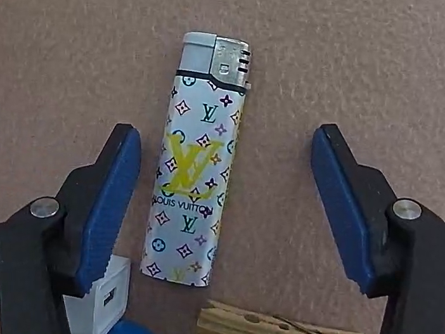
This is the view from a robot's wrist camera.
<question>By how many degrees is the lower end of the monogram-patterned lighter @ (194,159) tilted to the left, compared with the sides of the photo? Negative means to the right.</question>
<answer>9</answer>
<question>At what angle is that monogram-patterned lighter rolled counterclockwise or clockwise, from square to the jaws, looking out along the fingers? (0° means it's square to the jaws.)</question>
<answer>10 deg CW</answer>
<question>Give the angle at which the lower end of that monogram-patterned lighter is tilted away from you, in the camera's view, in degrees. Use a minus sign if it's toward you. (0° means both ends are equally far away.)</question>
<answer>4</answer>
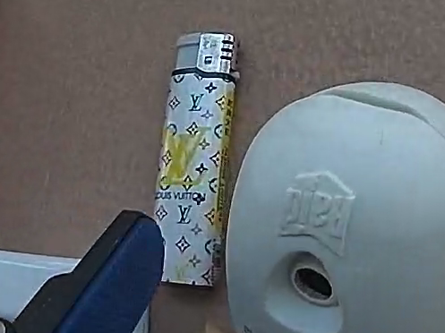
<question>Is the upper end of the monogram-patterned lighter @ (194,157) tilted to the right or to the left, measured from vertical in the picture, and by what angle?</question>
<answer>4 deg right</answer>
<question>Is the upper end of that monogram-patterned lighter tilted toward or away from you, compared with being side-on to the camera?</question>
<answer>Away</answer>
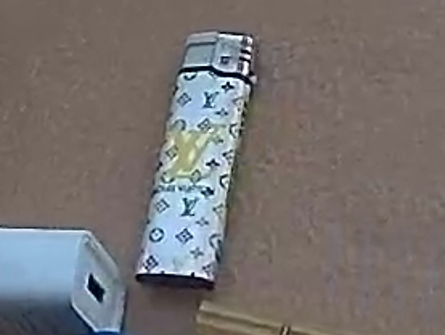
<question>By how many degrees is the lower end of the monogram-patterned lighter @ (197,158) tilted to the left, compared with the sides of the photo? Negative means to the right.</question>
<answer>11</answer>
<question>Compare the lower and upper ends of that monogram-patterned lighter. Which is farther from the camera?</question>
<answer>Upper</answer>
